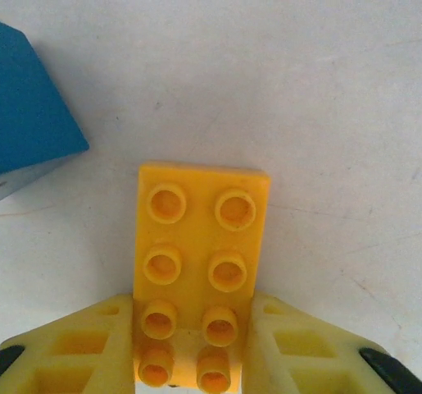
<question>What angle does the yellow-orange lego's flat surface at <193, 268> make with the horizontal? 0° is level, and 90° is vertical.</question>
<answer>1°</answer>
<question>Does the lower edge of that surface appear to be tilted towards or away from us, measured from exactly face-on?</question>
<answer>Away from us</answer>
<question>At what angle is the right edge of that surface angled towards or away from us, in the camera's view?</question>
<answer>Towards us by 3°</answer>
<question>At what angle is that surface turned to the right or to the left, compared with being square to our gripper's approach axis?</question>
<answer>To the left by 3°</answer>
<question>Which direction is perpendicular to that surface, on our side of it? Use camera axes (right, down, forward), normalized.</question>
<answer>(0.01, 0.25, -0.97)</answer>
